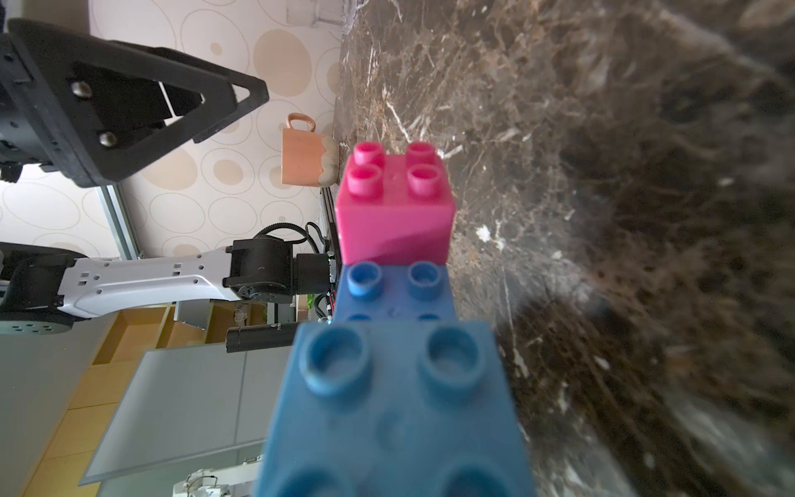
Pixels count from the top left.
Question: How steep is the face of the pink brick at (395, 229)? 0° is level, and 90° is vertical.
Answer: 74°

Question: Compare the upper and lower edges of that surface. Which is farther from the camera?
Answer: lower

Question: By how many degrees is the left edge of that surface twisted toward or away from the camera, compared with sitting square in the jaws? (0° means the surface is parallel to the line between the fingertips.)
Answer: toward by 2°

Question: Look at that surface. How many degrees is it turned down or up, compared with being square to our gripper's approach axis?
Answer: down by 9°

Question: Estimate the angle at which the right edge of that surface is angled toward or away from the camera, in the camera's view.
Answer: away by 2°

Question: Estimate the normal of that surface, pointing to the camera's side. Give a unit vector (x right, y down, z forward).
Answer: (0.03, 0.58, -0.81)

